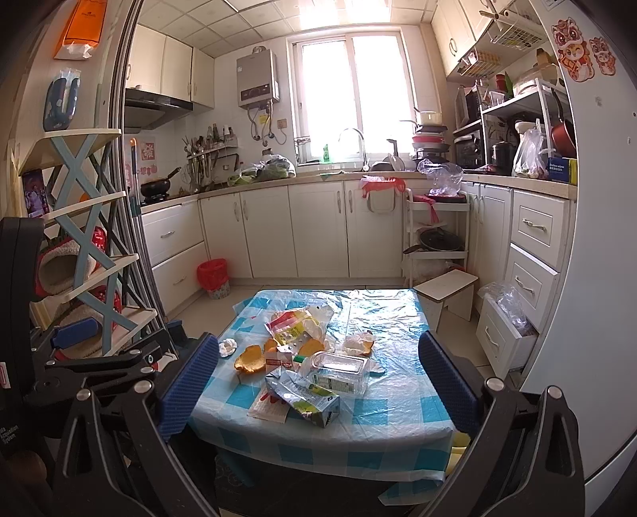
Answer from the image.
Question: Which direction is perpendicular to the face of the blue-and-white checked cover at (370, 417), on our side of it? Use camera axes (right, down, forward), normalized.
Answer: [-0.09, -0.95, -0.31]

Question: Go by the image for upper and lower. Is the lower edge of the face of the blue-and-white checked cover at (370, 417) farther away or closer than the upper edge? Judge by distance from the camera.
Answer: Closer

